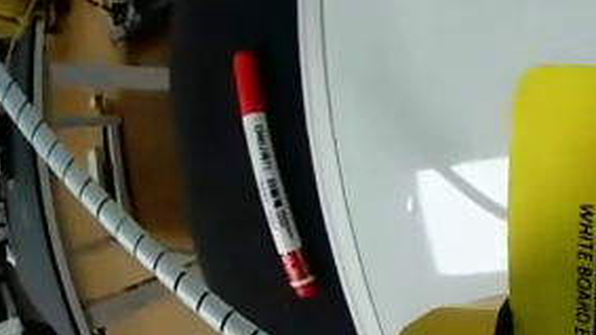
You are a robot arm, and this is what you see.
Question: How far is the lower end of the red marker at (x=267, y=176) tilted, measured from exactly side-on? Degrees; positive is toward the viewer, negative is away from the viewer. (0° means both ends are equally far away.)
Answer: 5

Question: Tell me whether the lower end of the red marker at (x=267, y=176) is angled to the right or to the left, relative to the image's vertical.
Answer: Right.

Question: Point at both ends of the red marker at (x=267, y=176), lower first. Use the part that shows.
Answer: (x=308, y=296) and (x=243, y=50)

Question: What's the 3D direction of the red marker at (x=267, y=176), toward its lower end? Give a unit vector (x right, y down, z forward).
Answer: (0.27, 0.96, -0.09)

